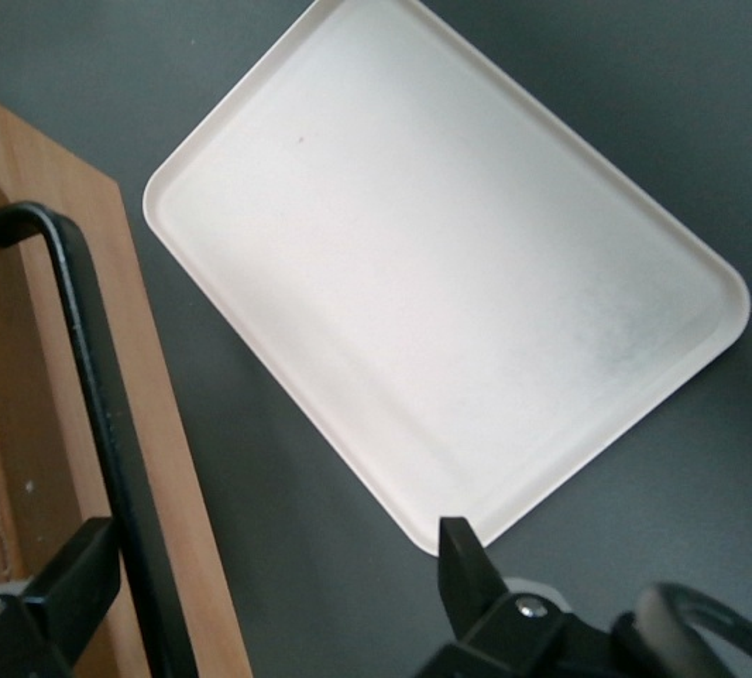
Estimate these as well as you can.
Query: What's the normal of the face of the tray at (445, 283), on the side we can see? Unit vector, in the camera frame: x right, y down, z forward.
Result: x=-0.14, y=-0.07, z=-0.99
